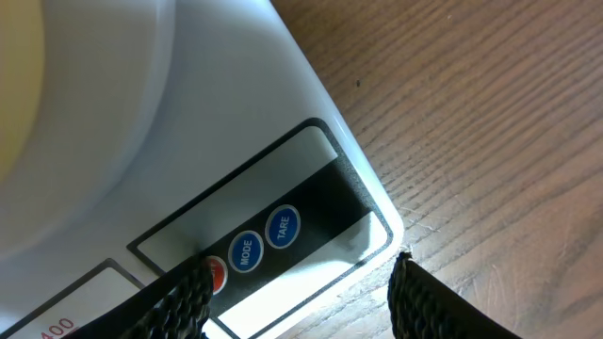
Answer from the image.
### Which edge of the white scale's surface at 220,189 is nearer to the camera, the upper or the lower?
The upper edge

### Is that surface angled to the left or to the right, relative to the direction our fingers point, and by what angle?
To the right by 13 deg

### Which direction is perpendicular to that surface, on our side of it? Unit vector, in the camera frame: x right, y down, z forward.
x=0.22, y=0.28, z=-0.93

